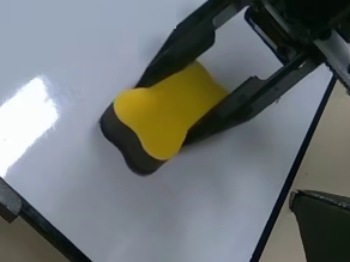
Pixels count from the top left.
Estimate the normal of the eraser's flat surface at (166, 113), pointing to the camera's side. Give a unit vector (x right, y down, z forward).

x=0.49, y=-0.47, z=-0.74

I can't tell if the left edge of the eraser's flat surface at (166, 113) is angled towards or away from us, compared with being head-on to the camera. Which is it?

Towards

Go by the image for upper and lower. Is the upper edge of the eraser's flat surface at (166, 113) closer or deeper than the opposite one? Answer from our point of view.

Deeper

